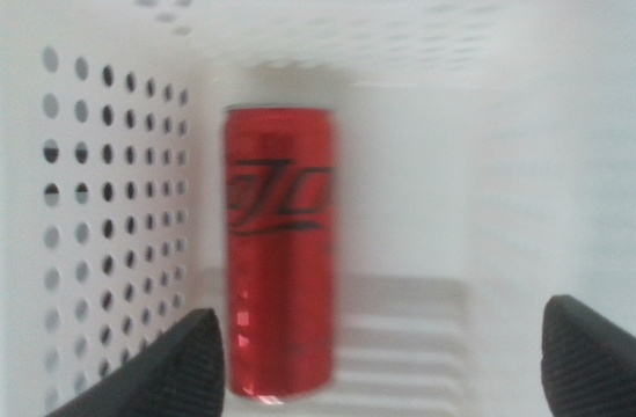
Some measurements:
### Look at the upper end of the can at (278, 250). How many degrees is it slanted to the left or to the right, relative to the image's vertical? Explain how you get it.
Ends: upper (279, 106); lower (277, 400)
Result: 0°

